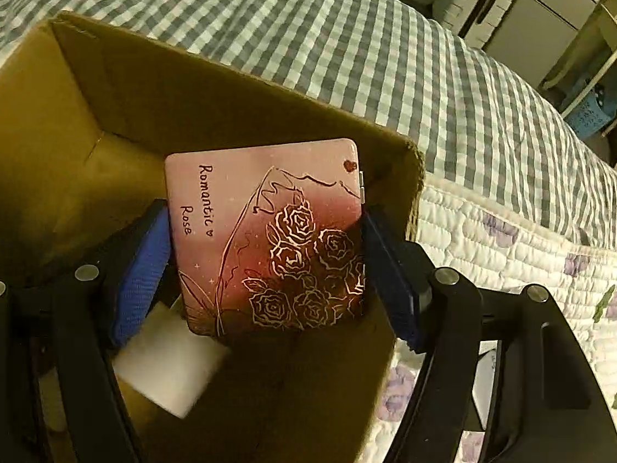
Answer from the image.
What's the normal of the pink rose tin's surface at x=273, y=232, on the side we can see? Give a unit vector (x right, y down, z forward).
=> [0.17, 0.14, -0.98]
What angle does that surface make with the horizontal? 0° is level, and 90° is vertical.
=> 26 degrees
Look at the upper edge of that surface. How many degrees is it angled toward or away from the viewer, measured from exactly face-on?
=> toward the viewer by 8 degrees
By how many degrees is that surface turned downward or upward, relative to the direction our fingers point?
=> upward by 26 degrees
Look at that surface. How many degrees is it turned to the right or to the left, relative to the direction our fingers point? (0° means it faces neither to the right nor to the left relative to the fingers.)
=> to the right by 3 degrees
